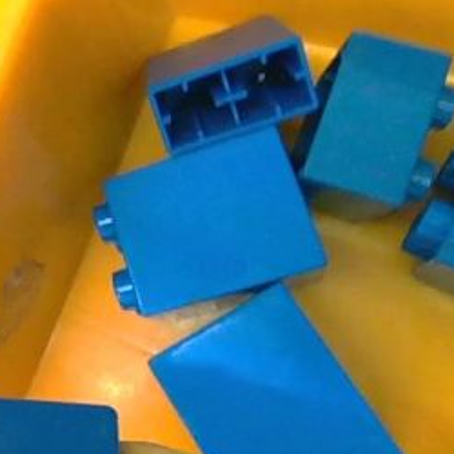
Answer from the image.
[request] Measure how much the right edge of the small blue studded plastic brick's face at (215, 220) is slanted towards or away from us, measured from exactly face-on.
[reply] towards by 5°
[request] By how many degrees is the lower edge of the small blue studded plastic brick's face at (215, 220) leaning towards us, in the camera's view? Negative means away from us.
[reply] 7
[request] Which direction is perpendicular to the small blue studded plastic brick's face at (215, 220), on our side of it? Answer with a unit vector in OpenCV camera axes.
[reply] [-0.08, -0.11, -0.99]
